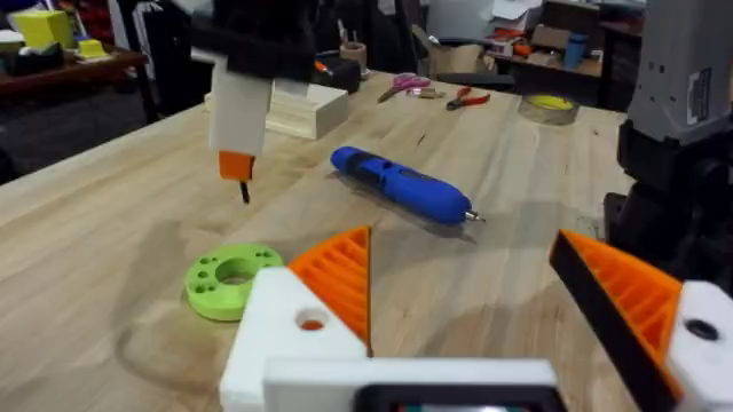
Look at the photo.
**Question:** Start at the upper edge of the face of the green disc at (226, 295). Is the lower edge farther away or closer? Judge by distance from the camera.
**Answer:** closer

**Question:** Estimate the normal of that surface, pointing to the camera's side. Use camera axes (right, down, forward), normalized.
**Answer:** x=0.06, y=-0.84, z=-0.55

